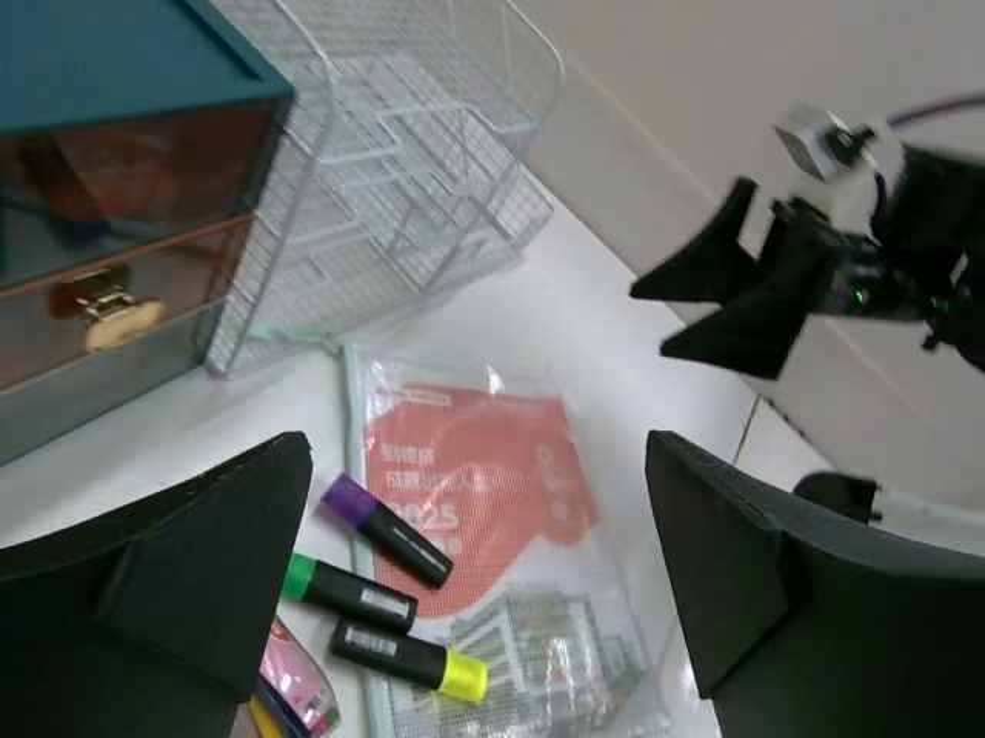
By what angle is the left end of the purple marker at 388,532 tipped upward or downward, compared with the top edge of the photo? 38 degrees up.
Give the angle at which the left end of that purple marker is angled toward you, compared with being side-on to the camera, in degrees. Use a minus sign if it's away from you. 11
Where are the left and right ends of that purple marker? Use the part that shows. 329,487 and 447,578
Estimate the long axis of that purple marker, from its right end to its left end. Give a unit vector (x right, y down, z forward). x=-0.75, y=-0.64, z=-0.14
